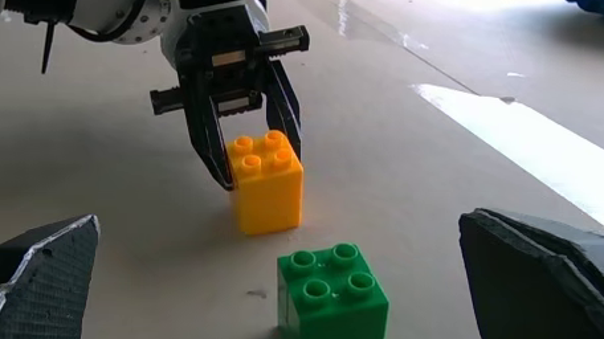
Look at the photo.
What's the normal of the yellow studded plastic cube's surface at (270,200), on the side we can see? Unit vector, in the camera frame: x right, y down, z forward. [0.26, 0.49, -0.83]
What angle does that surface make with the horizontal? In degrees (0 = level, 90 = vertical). 87 degrees
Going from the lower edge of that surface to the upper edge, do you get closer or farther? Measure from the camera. closer
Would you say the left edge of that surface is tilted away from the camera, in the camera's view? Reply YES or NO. NO
